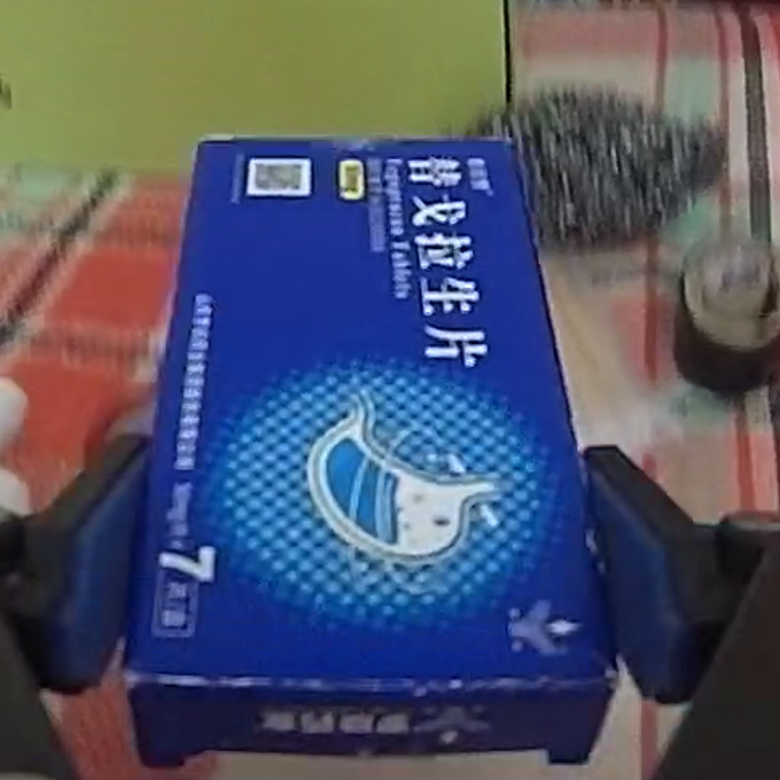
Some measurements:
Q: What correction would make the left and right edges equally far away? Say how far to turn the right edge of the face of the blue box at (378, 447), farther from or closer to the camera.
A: turn it closer to the camera by 2°
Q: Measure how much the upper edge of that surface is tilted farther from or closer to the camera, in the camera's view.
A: farther by 40°
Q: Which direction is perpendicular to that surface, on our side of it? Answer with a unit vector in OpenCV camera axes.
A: (0.03, -0.68, -0.73)
